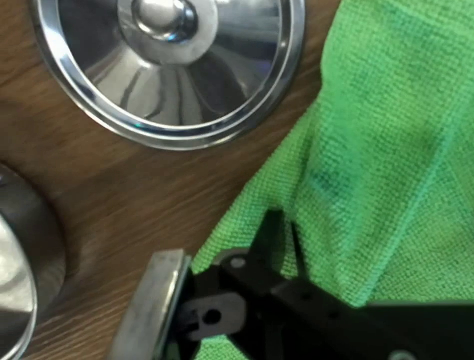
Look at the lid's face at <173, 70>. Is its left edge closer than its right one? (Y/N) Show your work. Normal (right, down, forward): x=-0.19, y=0.25, z=-0.95
Result: N
